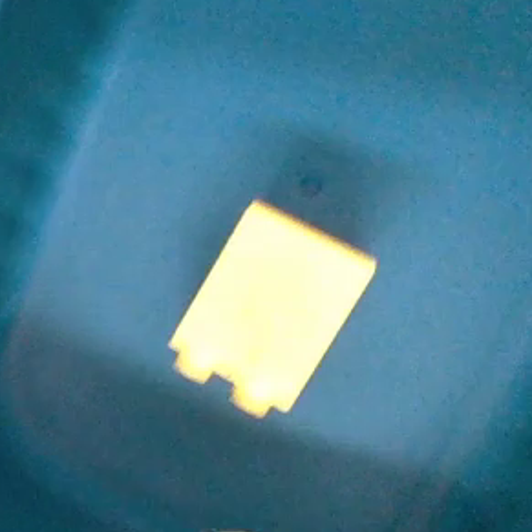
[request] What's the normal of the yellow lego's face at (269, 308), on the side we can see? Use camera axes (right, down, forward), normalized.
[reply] (0.05, -0.08, -1.00)
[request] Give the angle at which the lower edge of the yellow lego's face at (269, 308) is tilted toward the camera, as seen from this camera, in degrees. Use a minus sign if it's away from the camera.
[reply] 1
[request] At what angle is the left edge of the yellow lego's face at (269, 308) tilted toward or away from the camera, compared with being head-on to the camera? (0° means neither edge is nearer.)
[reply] 3° toward the camera
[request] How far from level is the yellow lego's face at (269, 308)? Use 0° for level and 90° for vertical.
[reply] 3°
